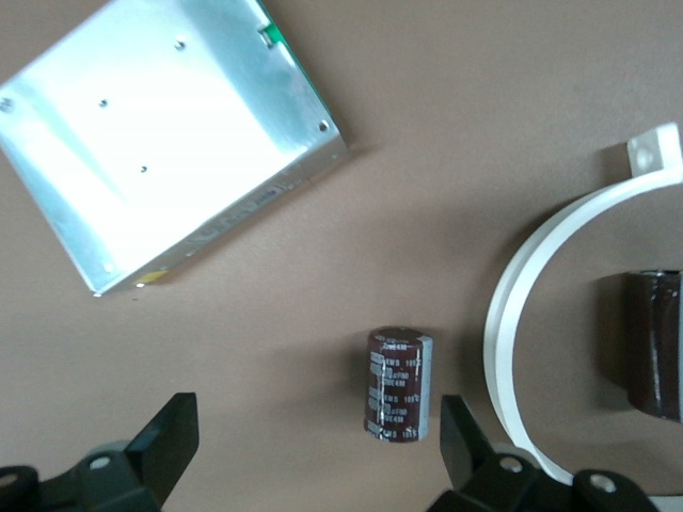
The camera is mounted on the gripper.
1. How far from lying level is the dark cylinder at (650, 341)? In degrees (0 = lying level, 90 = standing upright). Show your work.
Ends: upper (650, 270); lower (650, 416)
Axis, lower to upper (right, down, forward): [-0.04, -1.00, -0.04]
Up: [-0.11, 0.06, -0.99]
Result: 1 degree
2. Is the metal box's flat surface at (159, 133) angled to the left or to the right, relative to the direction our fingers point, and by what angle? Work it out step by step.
Normal (right, down, forward): [-0.10, 0.07, -0.99]
Fingers: [0.01, -0.08, 1.00]
Result: 5 degrees left
